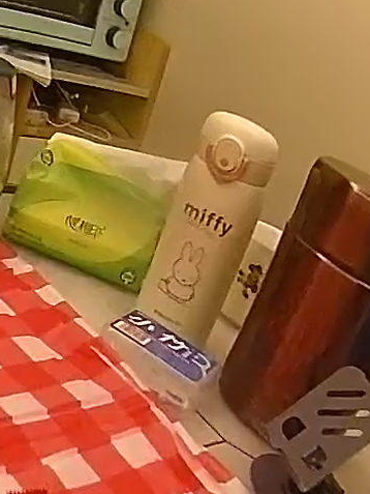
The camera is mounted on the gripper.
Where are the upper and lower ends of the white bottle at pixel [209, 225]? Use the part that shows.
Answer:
[243, 118] and [169, 332]
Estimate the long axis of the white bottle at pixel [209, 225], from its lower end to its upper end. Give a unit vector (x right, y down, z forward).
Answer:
[0.35, -0.88, -0.32]
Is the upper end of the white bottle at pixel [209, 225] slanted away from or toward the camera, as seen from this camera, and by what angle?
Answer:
17 deg toward the camera
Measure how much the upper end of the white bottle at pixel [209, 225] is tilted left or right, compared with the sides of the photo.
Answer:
19 deg right
